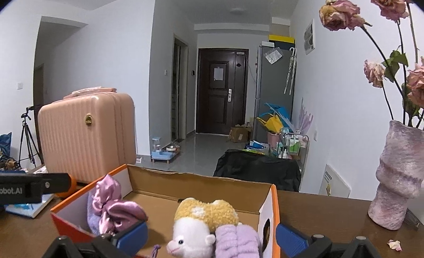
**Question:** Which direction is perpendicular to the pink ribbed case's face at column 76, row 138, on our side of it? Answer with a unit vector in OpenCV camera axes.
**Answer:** [-0.16, 0.16, -0.97]

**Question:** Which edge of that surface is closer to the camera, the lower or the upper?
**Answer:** upper

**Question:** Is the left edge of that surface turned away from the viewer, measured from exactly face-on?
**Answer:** yep

